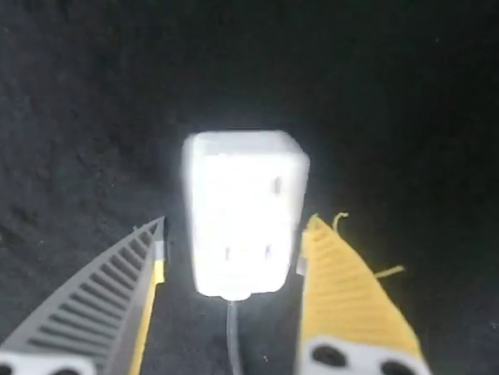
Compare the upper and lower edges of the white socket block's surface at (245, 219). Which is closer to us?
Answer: Upper.
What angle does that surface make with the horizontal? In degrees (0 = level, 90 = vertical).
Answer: 3 degrees.
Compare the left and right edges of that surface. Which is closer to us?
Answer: Left.
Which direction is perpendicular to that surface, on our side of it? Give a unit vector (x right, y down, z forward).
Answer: (0.14, 0.49, -0.86)
